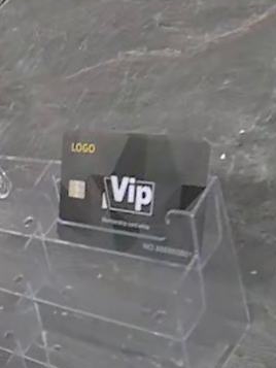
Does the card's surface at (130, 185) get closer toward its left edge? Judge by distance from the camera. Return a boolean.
False
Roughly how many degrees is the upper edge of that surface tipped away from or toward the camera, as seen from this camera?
Toward by 5 degrees.
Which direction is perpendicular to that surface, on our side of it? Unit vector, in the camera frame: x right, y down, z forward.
[-0.56, 0.07, -0.82]
